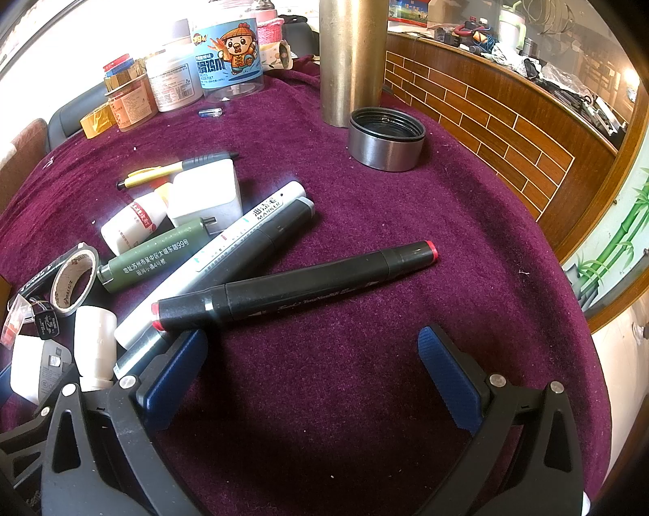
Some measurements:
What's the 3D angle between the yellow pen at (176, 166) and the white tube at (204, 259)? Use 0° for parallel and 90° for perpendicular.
38°
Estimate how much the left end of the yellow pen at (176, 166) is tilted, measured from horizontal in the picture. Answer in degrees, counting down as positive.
15
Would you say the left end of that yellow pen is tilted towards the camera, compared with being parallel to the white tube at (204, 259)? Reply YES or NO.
NO
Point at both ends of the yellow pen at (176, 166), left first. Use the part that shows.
(116, 185) and (238, 153)
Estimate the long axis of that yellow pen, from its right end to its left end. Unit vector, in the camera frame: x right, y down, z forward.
(-0.98, 0.14, -0.11)
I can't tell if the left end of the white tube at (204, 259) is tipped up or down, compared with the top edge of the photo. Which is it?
down
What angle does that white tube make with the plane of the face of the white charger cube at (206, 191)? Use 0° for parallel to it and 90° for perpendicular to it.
1°
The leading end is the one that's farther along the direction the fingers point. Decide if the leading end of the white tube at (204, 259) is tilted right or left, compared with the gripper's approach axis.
right
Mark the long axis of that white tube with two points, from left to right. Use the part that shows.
(115, 339) and (301, 185)
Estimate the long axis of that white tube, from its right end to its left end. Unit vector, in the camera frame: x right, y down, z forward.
(-0.66, 0.62, -0.42)
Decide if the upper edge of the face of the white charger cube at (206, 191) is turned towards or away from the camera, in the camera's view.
away
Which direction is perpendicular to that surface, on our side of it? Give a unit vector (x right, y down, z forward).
(0.01, -0.56, -0.83)
